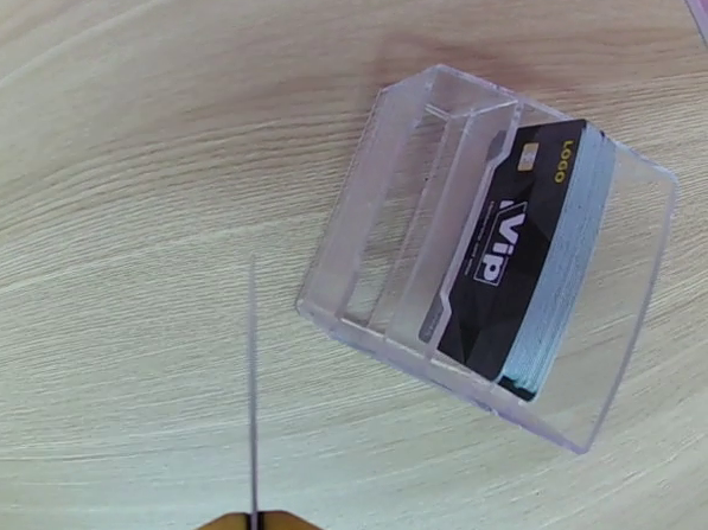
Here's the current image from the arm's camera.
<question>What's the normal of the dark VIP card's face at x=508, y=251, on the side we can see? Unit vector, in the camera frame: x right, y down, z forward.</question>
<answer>[-0.84, -0.38, -0.38]</answer>
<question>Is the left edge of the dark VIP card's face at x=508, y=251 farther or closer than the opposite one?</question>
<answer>farther</answer>
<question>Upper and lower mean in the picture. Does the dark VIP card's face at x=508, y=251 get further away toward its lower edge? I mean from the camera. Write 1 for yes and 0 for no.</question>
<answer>0</answer>
